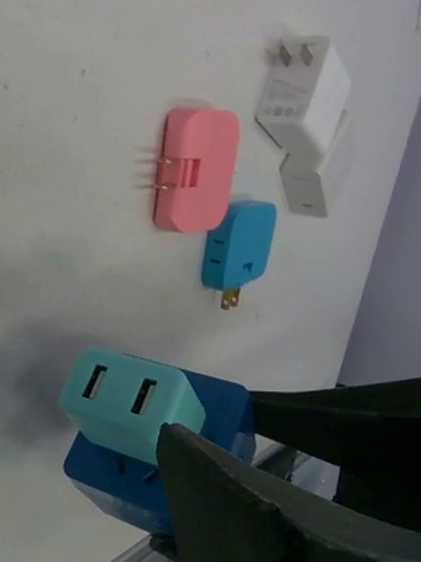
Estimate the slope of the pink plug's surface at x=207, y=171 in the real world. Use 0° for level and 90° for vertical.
3 deg.
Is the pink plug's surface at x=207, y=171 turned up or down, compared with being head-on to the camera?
Down.
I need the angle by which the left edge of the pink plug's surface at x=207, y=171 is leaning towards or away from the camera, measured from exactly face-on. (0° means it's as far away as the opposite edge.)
59 deg towards the camera.
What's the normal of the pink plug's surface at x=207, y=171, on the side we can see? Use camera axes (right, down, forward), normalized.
x=0.84, y=0.25, z=-0.47
